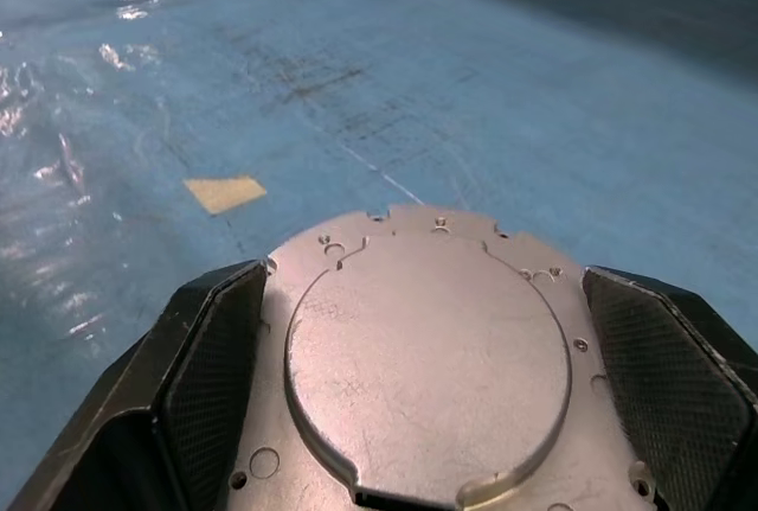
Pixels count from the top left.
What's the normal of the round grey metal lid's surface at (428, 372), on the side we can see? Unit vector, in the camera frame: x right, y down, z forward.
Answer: [0.00, -0.70, -0.72]
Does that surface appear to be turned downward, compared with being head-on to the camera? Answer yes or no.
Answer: no
